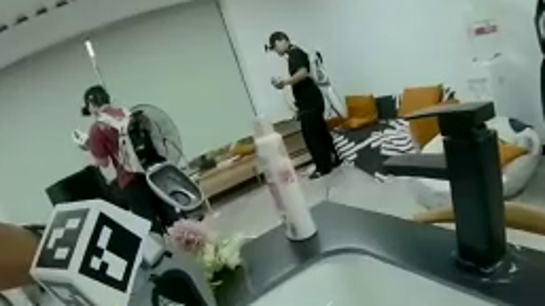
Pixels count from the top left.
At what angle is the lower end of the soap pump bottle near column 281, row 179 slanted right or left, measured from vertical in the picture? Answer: 21 deg right.
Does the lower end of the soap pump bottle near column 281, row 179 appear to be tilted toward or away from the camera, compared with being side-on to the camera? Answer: Away.
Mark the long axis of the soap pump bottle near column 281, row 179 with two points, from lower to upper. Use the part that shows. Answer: column 304, row 239 and column 259, row 118
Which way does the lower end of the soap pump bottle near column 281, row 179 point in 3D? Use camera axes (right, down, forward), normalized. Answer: [0.35, 0.94, 0.07]
